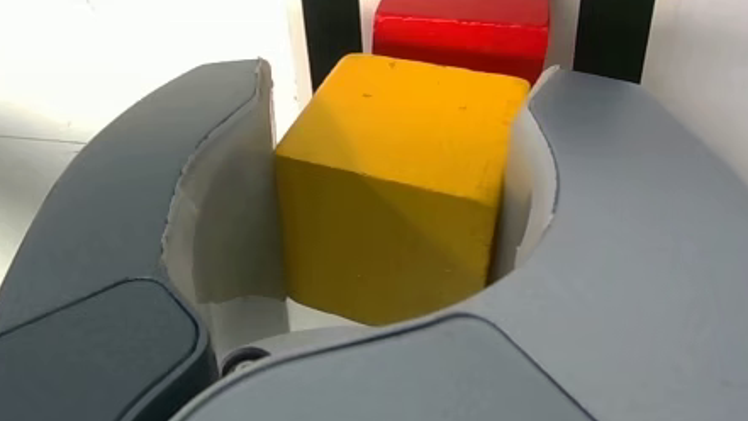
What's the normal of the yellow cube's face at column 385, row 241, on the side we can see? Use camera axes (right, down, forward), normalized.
(-0.28, 0.53, -0.80)
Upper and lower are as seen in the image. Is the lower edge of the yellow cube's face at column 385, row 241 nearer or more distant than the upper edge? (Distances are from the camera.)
more distant
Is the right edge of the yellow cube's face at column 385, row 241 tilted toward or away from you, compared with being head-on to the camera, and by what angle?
toward by 19 degrees
